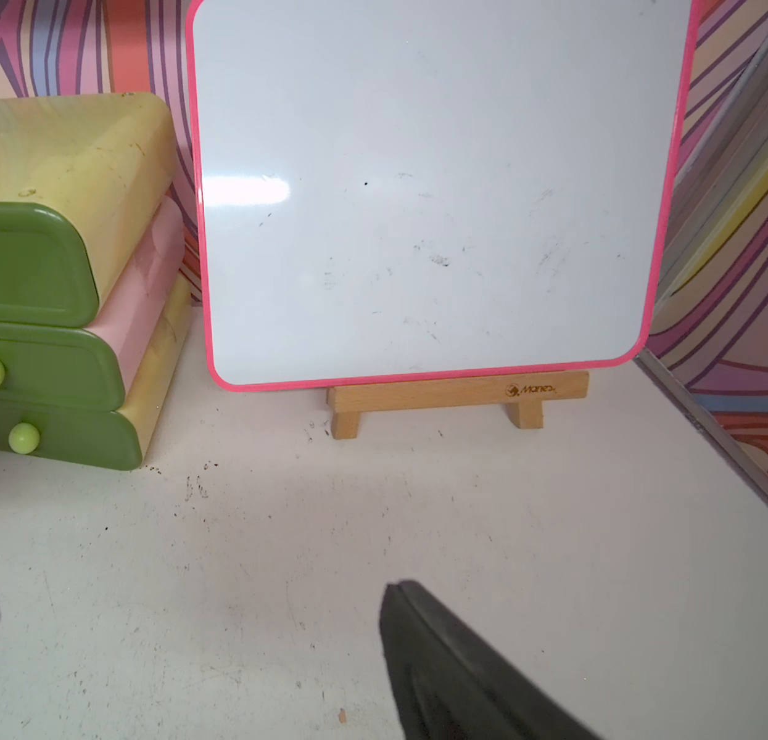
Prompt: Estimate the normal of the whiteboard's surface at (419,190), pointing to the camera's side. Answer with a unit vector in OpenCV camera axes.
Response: x=0.37, y=0.24, z=-0.90

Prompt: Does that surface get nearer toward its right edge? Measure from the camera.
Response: no

